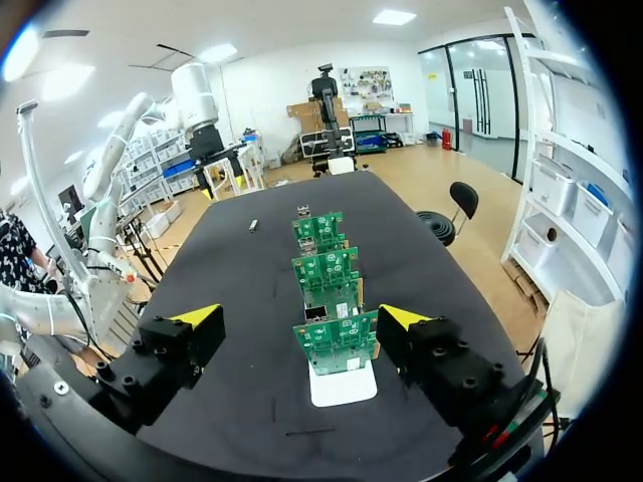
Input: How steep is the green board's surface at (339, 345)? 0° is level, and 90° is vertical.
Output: 90°
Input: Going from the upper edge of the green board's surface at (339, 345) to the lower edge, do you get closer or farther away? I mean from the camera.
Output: farther away
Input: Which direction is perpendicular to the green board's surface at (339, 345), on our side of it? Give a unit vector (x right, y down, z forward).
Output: (0.12, 0.56, -0.82)
